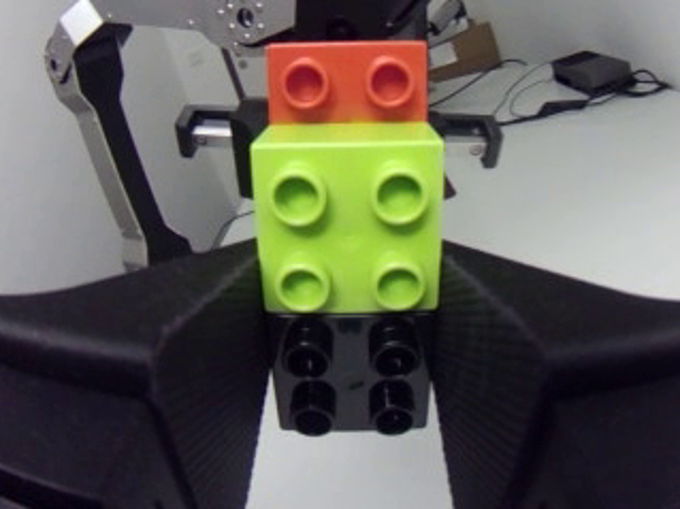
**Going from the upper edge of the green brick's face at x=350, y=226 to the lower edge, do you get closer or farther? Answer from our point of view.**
Farther.

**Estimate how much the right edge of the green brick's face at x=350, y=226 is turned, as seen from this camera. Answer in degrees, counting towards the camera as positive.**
0

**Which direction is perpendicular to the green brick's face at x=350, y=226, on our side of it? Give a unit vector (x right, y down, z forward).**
[-0.01, 0.42, -0.91]

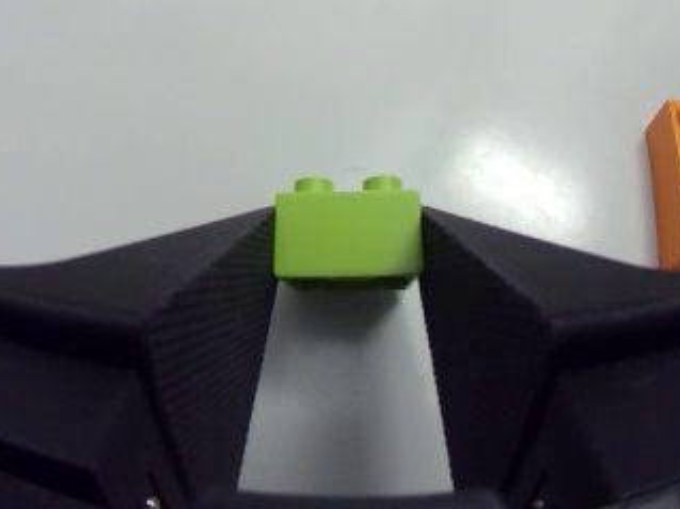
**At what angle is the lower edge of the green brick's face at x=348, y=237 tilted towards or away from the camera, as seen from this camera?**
7 degrees towards.

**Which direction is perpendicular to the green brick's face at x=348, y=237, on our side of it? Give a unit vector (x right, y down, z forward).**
[-0.06, -0.08, -1.00]

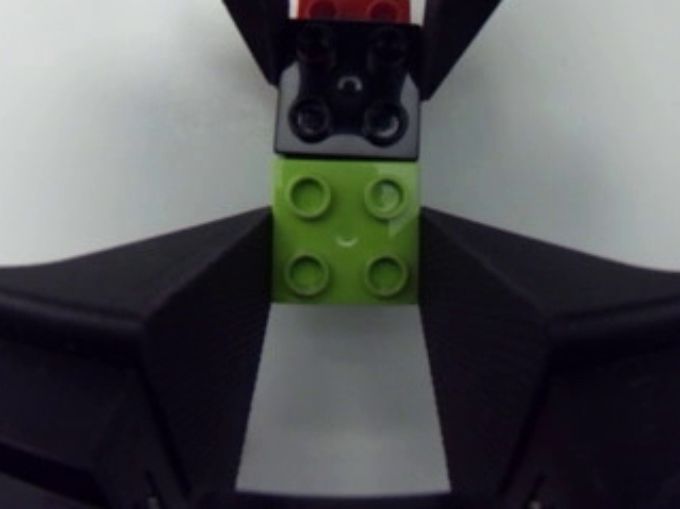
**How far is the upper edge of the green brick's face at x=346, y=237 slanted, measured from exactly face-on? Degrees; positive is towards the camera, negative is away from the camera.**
3

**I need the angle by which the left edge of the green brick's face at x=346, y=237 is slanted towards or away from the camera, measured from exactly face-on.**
4 degrees towards.

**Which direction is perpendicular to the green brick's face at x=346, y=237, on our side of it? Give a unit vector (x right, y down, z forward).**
[0.06, 0.09, -0.99]

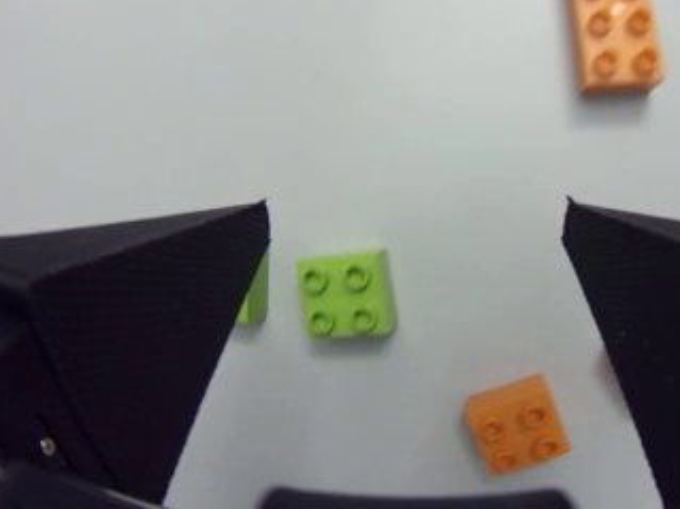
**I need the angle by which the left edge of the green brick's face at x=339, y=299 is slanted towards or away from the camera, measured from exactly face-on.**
13 degrees away.

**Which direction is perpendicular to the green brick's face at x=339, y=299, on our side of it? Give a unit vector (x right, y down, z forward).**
[-0.23, 0.05, -0.97]

